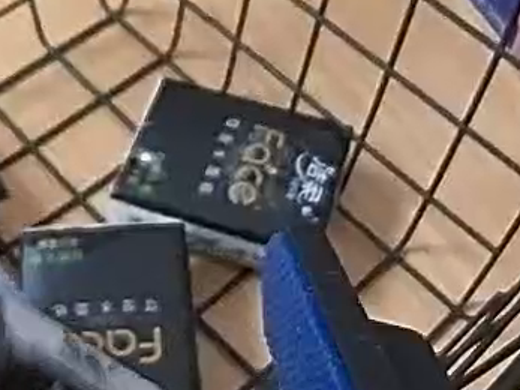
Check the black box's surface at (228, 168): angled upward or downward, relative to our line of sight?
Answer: upward
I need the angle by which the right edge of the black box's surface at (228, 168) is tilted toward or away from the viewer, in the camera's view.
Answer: away from the viewer by 5°
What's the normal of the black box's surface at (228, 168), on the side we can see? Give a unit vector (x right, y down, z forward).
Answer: [0.09, -0.52, -0.85]
